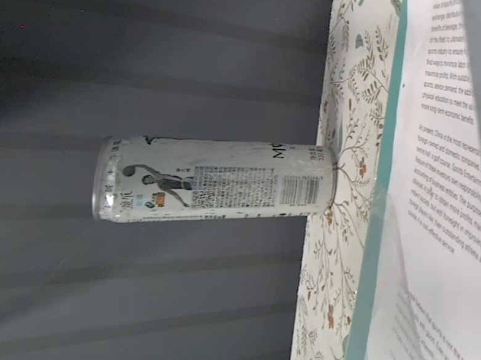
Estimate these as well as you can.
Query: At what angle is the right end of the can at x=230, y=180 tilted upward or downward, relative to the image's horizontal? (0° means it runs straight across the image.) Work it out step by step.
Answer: Ends: right x=334, y=182; left x=94, y=178
Result: Downward by 1 degree
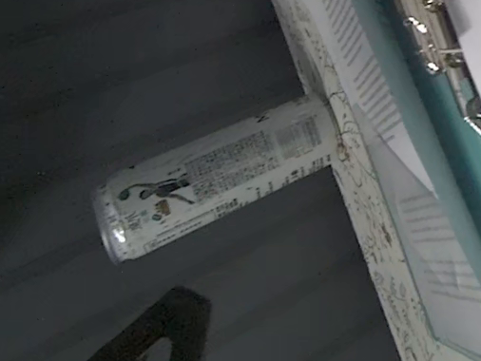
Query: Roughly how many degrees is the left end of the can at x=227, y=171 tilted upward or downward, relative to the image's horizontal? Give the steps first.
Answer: Ends: left x=99, y=233; right x=333, y=121
Result: Downward by 26 degrees
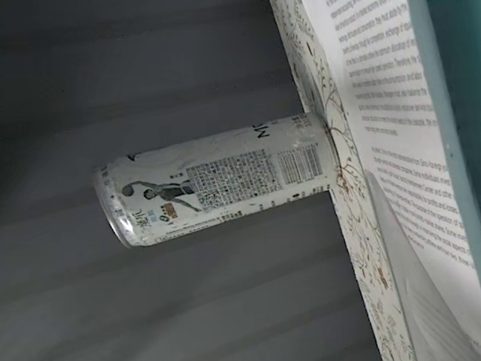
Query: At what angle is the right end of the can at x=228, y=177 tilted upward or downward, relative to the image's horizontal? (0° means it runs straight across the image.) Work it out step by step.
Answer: Ends: right x=332, y=148; left x=104, y=212
Result: Upward by 15 degrees
